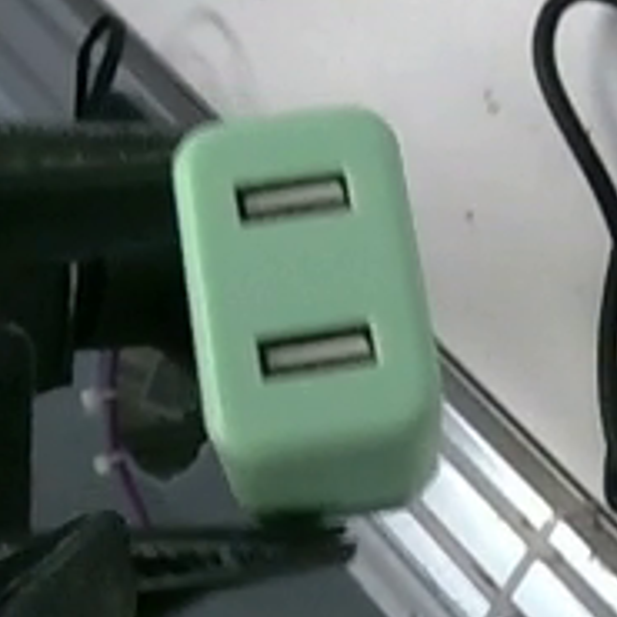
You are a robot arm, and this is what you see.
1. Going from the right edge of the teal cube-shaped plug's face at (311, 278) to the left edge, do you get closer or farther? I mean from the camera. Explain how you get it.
Normal (right, down, forward): x=-0.14, y=-0.34, z=-0.93
Result: farther
